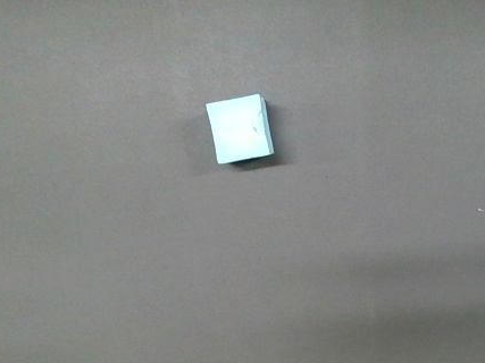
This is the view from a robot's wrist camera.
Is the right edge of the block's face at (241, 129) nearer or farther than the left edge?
Nearer.
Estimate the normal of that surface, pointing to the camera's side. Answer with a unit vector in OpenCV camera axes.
[-0.15, 0.11, -0.98]
